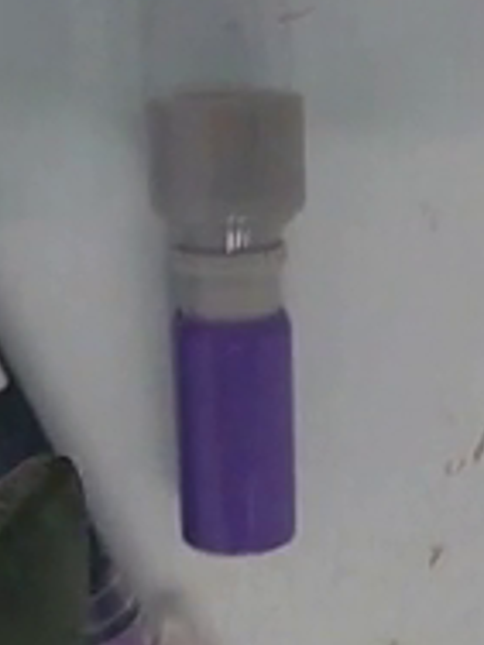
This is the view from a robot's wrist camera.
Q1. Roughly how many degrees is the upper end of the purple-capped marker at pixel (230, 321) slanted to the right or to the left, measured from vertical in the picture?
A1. To the left by 3 deg

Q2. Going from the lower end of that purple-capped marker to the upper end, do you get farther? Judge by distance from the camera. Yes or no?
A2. No

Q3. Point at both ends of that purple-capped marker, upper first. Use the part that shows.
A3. (220, 87) and (241, 554)

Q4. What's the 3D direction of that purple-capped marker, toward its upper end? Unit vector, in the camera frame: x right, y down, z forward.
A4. x=-0.04, y=-0.97, z=-0.25

